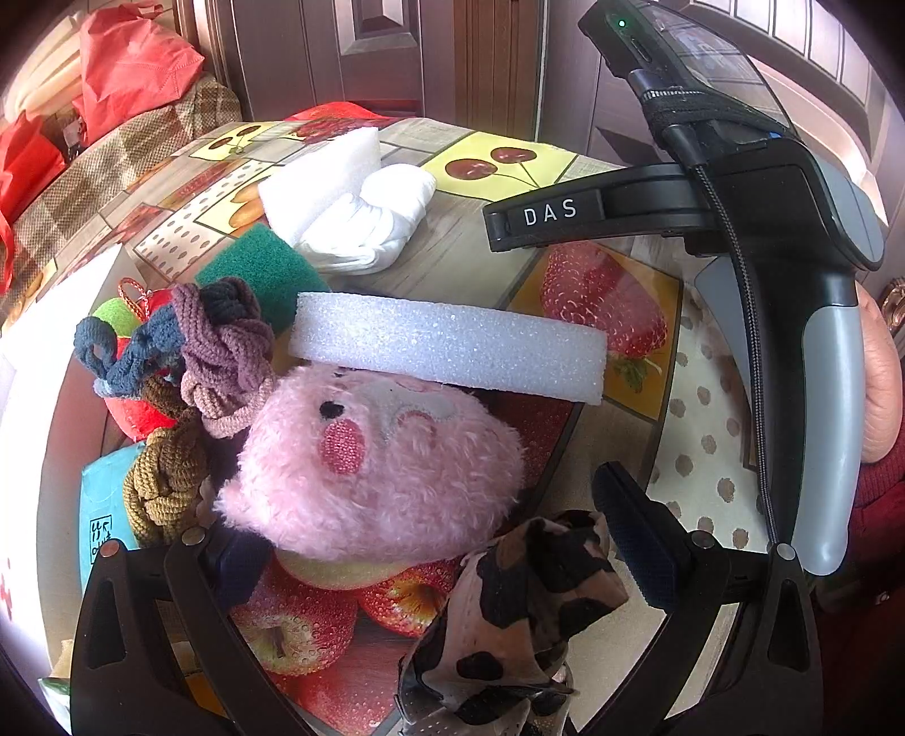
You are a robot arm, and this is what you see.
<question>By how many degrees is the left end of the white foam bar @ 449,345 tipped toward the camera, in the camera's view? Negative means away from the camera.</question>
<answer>-1</answer>
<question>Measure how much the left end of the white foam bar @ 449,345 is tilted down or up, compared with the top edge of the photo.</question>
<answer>9° up</answer>
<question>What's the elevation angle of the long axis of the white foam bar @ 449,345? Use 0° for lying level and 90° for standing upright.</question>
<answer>5°</answer>
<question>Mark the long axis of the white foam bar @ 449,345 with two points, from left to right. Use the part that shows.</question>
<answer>292,321 and 606,371</answer>
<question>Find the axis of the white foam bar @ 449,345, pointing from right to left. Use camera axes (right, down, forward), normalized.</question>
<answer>(-0.99, -0.16, 0.00)</answer>
